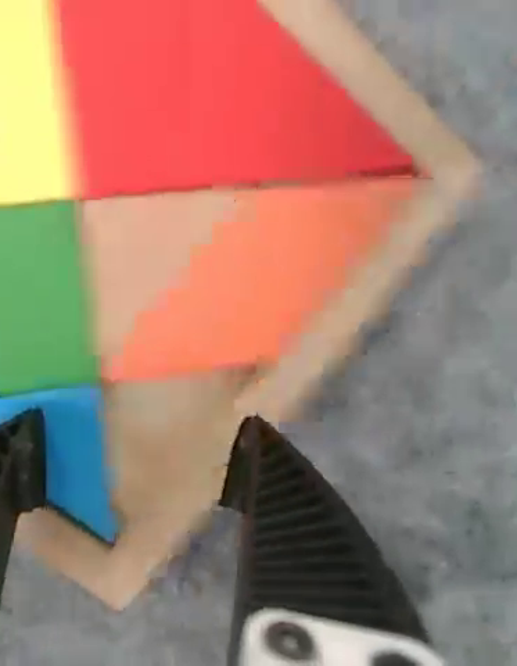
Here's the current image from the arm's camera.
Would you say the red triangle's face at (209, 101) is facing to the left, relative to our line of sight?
No.
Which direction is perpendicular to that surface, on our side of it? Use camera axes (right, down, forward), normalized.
[0.38, 0.16, -0.91]
